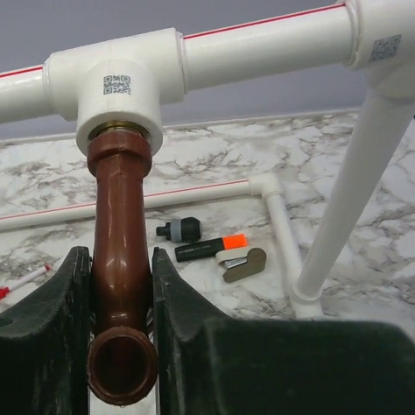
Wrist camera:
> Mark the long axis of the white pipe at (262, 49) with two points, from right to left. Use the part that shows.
(353, 30) and (184, 66)
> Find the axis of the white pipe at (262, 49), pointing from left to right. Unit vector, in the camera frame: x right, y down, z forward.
(0.99, -0.15, 0.04)
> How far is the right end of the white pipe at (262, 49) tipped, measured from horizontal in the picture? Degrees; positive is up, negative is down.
12
